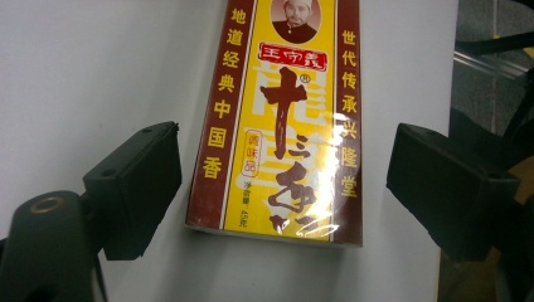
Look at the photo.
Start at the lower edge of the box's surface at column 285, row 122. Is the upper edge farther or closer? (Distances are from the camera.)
farther

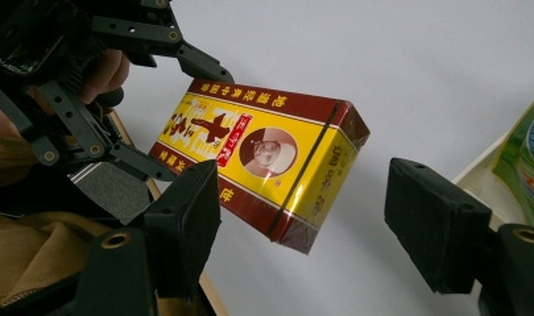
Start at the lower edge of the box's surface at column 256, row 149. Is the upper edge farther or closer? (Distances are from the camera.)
farther

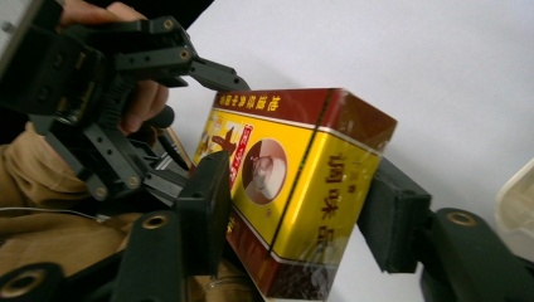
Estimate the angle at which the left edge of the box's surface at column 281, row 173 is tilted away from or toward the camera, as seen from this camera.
away by 54 degrees

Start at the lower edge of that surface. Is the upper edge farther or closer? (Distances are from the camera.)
farther

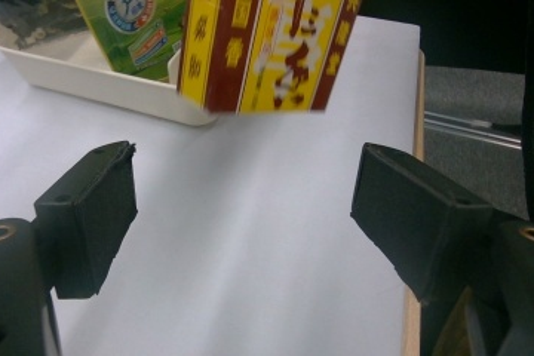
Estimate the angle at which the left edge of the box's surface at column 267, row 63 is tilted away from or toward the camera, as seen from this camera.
toward by 35 degrees

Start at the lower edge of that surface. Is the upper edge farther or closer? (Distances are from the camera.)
closer

